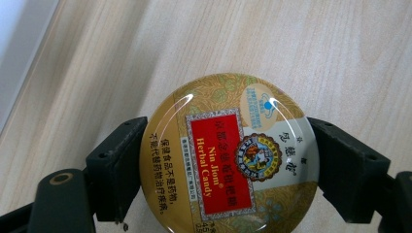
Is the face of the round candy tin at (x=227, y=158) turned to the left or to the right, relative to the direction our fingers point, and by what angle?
0°.
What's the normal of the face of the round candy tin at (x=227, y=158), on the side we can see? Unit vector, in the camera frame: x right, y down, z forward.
(0.00, -0.09, -1.00)
